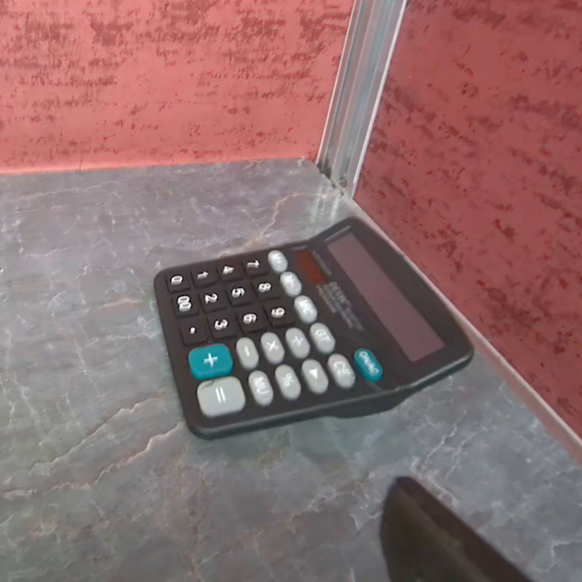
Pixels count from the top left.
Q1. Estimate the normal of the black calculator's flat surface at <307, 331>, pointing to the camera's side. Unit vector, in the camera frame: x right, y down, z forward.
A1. x=0.04, y=-0.73, z=-0.69

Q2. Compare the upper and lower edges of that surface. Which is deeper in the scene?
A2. Upper

